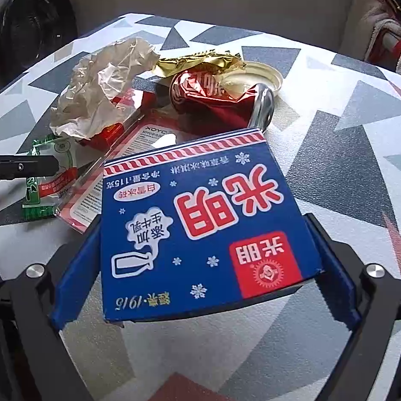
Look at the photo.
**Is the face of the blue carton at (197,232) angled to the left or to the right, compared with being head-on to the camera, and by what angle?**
to the left by 7°

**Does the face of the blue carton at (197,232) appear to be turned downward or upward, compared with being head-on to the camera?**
upward

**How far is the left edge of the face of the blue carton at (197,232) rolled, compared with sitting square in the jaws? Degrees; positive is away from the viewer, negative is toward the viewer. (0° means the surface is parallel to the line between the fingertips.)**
5

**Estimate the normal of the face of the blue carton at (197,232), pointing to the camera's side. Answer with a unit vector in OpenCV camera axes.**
(-0.10, -0.52, -0.85)

